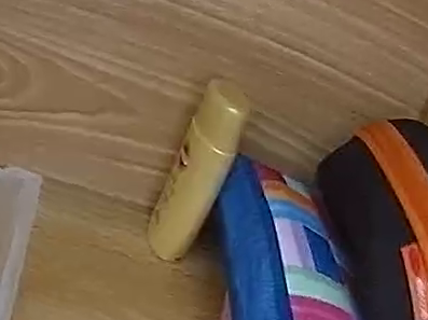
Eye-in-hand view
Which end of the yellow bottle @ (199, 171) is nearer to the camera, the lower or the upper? The upper end.
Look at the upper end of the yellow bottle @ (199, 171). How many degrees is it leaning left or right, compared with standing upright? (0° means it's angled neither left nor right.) 0 degrees.
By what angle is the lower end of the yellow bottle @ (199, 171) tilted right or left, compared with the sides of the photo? 24 degrees left.
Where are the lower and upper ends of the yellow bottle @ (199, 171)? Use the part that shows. (158, 256) and (236, 85)
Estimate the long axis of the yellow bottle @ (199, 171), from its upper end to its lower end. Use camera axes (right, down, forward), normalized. x=-0.41, y=0.81, z=0.41
